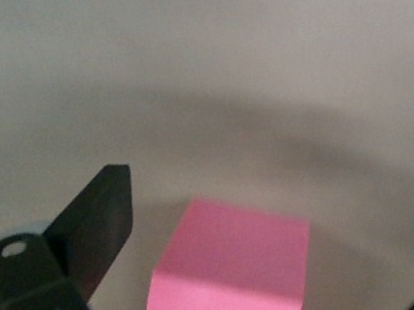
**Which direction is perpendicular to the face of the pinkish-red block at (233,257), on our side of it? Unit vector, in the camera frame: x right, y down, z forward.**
[0.18, -0.88, -0.44]

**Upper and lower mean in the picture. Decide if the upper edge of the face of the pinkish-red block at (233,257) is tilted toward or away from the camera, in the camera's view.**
away

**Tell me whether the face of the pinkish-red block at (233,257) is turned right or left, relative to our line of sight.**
right

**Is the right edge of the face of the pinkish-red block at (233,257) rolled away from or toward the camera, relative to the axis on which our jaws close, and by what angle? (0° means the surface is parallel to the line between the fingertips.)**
15° away

